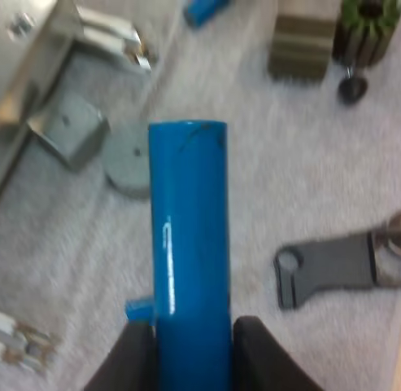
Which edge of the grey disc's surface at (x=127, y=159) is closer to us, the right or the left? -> The right edge
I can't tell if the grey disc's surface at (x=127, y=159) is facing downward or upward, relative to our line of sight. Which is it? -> Upward
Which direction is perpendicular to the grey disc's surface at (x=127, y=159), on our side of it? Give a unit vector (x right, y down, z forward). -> [-0.07, -0.31, -0.95]
